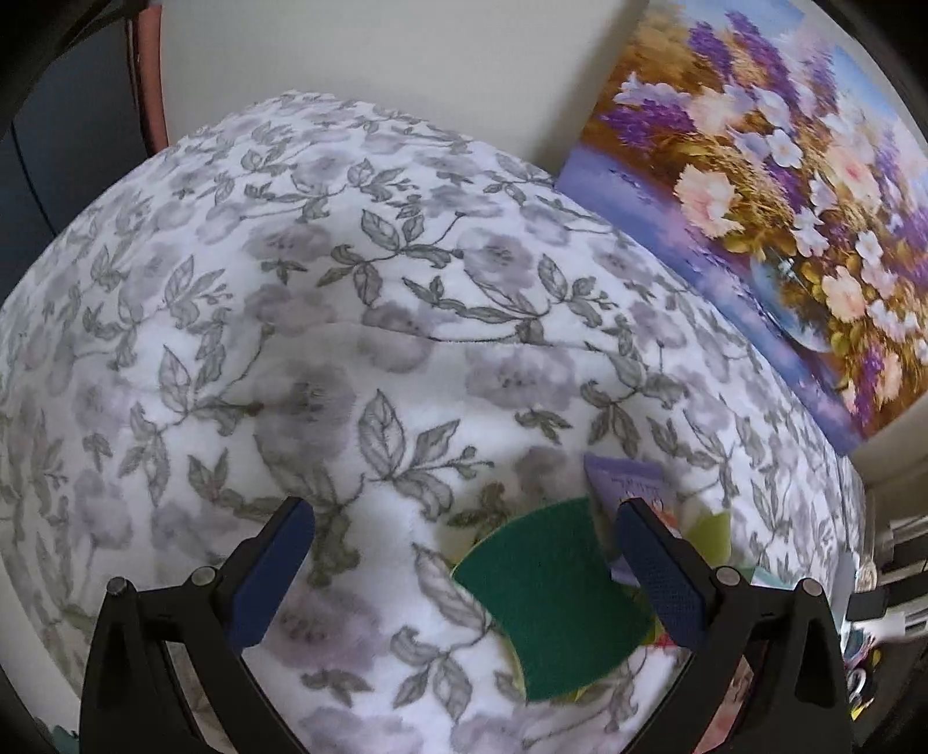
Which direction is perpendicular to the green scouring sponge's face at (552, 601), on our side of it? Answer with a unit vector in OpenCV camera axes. (0.00, -0.40, -0.92)
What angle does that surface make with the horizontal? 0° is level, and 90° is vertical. 13 deg
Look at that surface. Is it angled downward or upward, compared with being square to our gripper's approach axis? Up
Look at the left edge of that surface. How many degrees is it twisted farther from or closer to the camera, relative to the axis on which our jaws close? 1 deg farther
